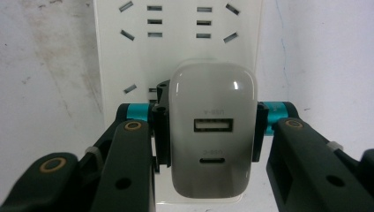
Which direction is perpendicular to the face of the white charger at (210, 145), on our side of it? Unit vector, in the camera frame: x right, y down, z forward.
(-0.01, 0.23, -0.97)
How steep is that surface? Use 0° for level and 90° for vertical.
2°
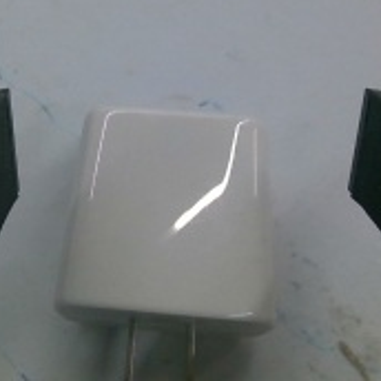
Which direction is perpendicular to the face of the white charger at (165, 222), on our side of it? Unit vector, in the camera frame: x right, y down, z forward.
(0.06, -0.35, -0.93)
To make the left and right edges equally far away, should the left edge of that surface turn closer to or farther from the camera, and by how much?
turn it 1° farther from the camera
